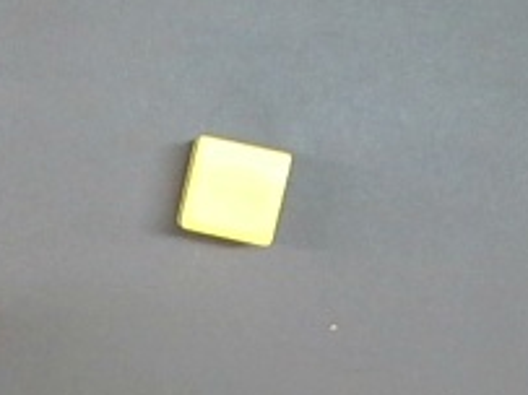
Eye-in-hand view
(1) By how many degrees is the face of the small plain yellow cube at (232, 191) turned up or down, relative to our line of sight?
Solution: 2° down.
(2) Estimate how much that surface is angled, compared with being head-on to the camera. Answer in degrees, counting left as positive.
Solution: -3
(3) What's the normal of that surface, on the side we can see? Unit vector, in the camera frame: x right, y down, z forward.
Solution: (0.08, 0.04, -1.00)
